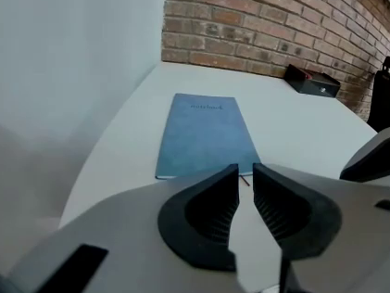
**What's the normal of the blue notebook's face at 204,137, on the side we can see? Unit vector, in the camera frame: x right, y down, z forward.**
[0.01, -0.63, -0.78]

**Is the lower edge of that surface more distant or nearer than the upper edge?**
nearer

